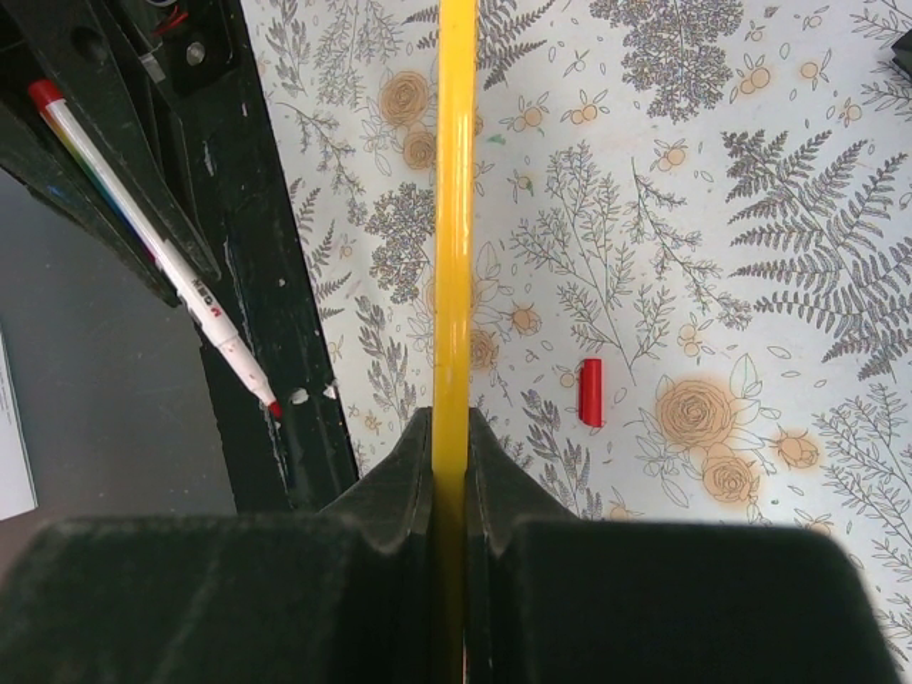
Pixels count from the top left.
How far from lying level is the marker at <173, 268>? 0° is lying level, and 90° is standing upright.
31 degrees
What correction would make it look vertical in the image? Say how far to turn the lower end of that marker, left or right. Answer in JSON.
{"turn": "left", "degrees": 37}
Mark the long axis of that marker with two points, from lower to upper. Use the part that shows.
<283, 414> and <33, 83>
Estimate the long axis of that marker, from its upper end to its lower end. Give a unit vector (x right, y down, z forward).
[0.46, 0.81, 0.37]
